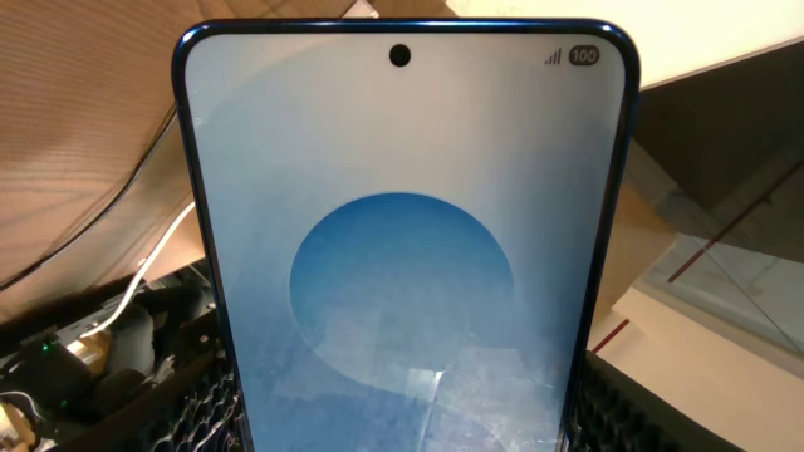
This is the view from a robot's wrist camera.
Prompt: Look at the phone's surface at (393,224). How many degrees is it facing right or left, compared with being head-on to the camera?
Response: Left by 3 degrees.

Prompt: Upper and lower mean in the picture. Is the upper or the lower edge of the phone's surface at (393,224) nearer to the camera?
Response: Upper.

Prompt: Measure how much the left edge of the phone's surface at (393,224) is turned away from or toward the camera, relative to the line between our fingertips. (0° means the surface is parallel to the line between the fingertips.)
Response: Away by 1 degree.

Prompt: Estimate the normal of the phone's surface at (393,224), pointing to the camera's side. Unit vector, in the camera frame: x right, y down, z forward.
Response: [-0.03, 0.34, -0.94]

